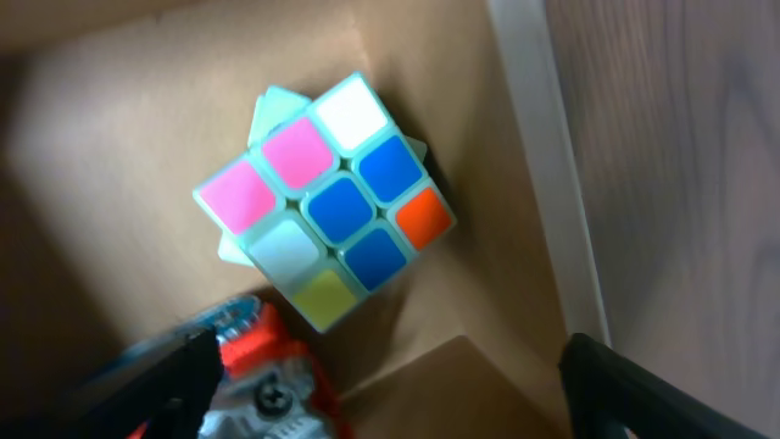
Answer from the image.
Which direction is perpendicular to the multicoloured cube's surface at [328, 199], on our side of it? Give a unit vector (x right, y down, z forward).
[0.31, 0.20, -0.93]
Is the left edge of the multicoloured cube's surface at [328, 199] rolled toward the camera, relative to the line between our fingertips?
Yes.
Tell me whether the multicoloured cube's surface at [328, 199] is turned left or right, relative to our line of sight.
Right.
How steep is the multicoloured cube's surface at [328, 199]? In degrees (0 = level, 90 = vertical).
1°.
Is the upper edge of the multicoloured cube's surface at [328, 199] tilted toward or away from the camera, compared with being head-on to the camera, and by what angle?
Toward the camera by 9°.
